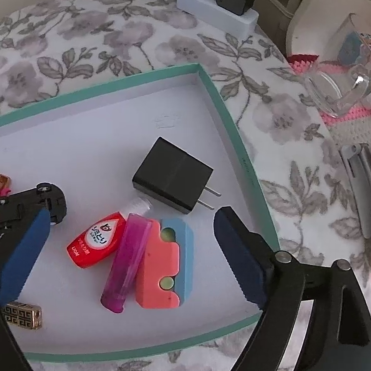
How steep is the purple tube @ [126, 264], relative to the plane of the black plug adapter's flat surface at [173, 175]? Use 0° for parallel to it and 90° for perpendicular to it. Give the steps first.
Ends: upper [143, 216]; lower [108, 311]
Axis, lower to upper (right, down, forward): (0.29, -0.95, 0.07)
Other normal: (0.18, -0.20, -0.96)
Result: 10 degrees
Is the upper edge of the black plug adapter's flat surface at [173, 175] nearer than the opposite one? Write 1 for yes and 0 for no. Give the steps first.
Normal (right, down, forward): (0.18, -0.20, -0.96)
Result: 0
